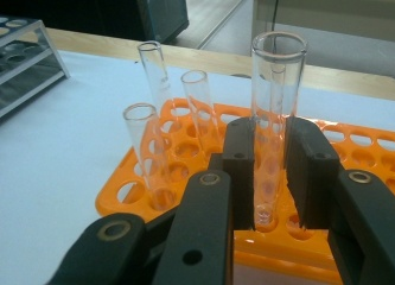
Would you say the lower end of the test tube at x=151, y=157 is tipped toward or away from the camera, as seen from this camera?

Away

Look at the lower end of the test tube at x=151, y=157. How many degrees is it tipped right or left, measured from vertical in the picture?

13° right

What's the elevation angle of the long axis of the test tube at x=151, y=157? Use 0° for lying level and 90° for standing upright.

84°

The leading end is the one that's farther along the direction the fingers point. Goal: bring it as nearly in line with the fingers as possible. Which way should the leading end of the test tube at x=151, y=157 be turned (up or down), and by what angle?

Turn it 68° up

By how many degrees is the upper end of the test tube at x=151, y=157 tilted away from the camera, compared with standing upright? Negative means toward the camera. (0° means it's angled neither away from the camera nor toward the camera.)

4

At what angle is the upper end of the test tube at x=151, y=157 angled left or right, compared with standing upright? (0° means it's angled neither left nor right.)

5° right

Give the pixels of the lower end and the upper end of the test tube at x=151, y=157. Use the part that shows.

x=163, y=210 and x=139, y=103

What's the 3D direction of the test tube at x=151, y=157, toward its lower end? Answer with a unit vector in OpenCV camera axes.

[0.05, 0.76, 0.64]

